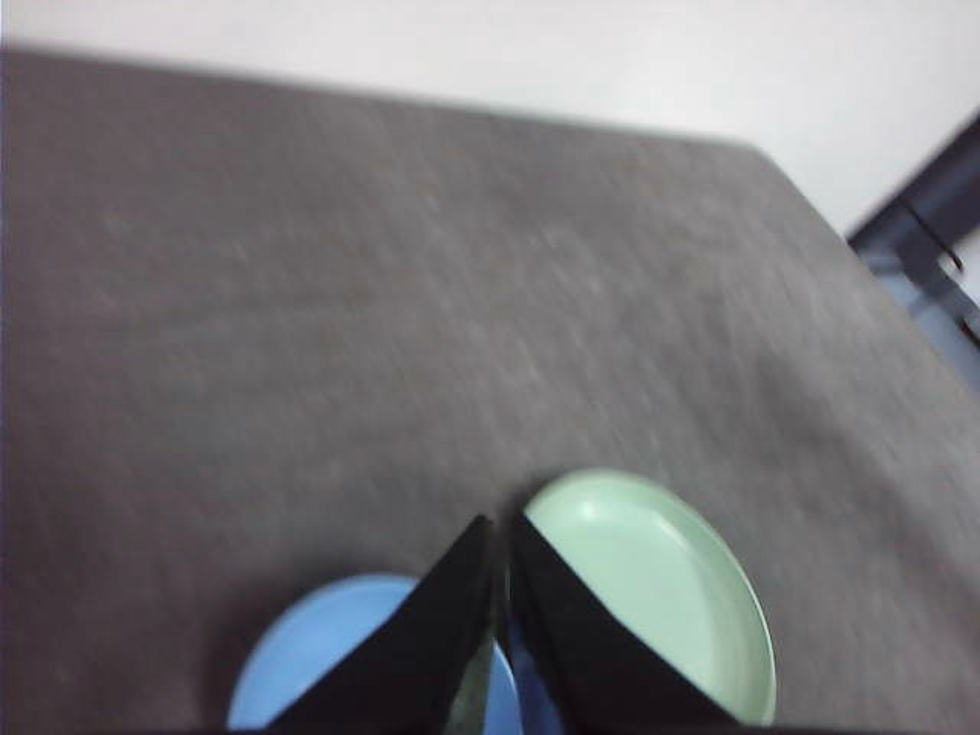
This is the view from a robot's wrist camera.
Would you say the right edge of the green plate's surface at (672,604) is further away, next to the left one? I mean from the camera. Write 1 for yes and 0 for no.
1
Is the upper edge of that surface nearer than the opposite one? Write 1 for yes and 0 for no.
0
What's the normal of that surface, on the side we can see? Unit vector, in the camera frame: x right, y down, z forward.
(0.41, -0.54, -0.74)
